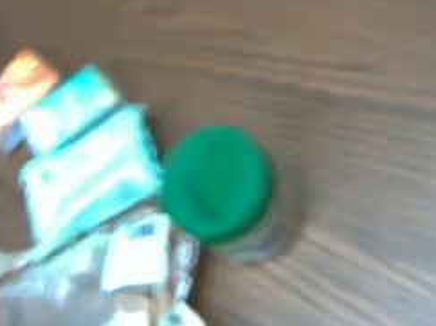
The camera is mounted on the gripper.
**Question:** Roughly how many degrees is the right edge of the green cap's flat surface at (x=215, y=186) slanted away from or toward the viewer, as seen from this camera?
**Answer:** 22 deg toward the viewer

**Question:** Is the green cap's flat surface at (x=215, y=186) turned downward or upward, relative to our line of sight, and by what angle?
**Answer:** 15 deg upward

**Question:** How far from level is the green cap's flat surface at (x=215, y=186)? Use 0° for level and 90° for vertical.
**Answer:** 2 deg

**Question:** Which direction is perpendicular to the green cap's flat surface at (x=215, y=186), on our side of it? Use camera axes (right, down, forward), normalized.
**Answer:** [-0.36, -0.28, -0.89]

